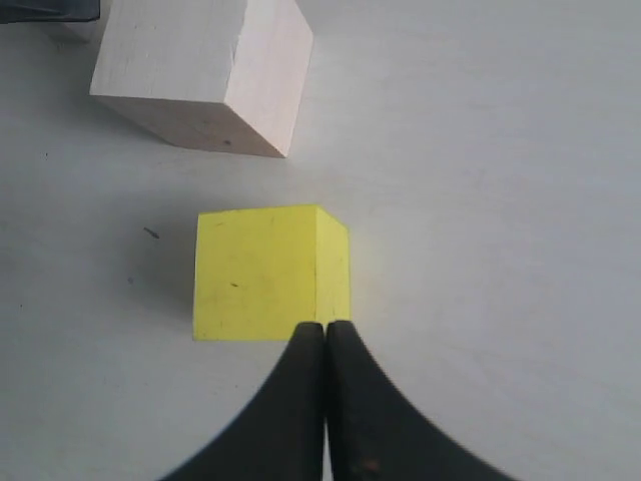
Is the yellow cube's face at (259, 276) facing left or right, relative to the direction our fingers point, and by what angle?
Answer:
left by 23 deg
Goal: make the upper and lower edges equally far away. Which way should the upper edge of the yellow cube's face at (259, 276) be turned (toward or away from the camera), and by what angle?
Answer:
turn it toward the camera by 6 deg
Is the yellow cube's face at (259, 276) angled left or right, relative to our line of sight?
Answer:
left
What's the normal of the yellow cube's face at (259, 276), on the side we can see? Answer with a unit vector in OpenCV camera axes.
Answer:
(-0.32, -0.16, -0.93)
